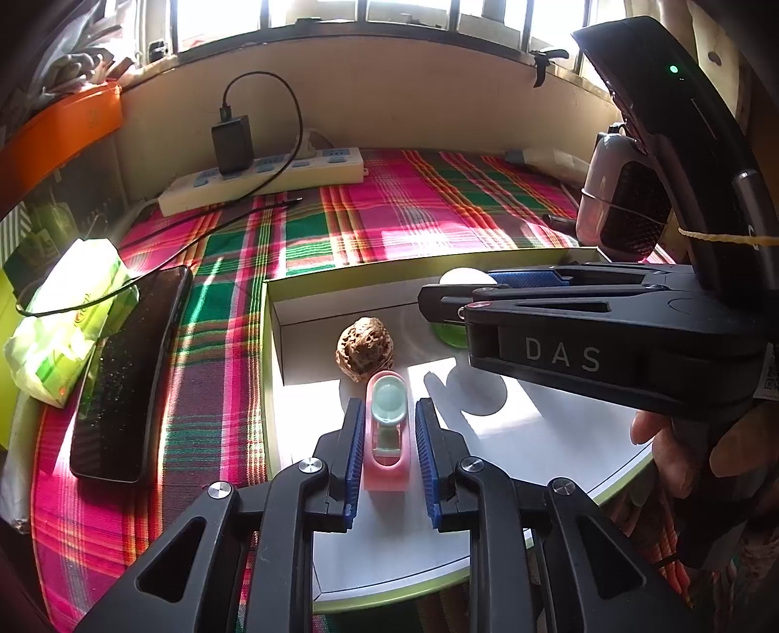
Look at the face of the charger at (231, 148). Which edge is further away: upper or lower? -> Lower
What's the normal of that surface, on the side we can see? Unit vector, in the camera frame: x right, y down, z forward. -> (0.31, 0.73, -0.61)
